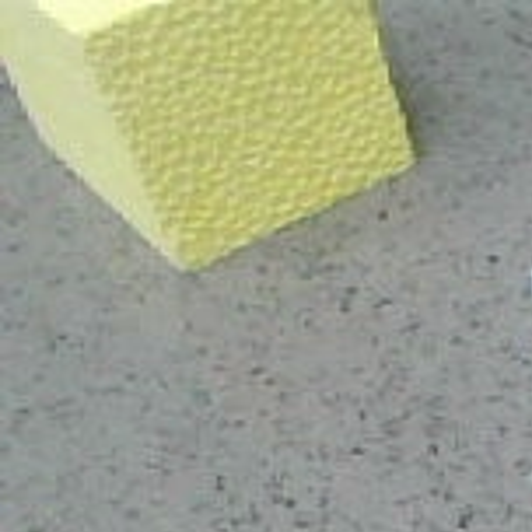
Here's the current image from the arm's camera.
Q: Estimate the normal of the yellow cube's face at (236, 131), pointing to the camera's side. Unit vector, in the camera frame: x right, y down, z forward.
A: x=0.48, y=0.47, z=-0.74
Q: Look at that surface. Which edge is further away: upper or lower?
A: Lower.
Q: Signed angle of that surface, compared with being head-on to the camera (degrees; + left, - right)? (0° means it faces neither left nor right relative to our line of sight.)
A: -31
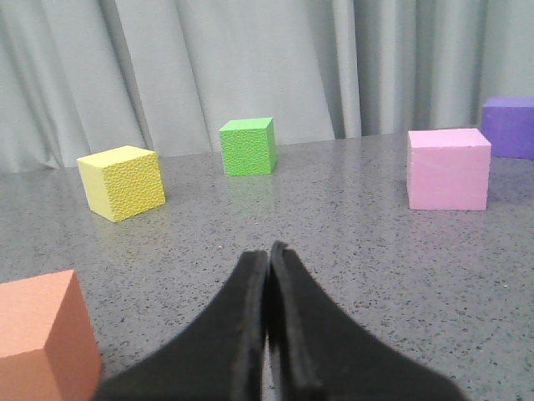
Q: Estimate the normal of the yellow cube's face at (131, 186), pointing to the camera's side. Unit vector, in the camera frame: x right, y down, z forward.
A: x=0.69, y=0.21, z=-0.69
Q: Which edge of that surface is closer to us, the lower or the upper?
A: Upper.
